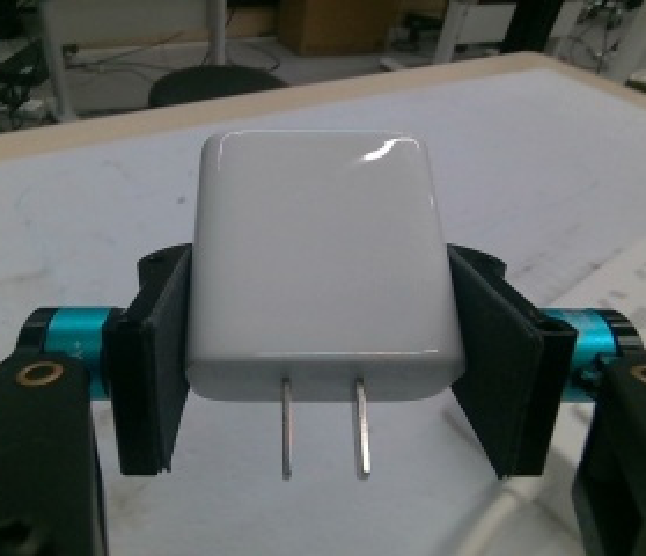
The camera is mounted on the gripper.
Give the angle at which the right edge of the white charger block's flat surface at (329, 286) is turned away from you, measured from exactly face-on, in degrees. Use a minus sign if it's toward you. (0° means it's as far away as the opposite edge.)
7
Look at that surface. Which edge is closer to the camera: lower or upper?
lower
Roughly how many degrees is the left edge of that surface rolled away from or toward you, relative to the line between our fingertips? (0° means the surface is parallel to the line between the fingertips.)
0°
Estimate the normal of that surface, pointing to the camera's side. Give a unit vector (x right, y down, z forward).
[0.09, -0.46, -0.88]
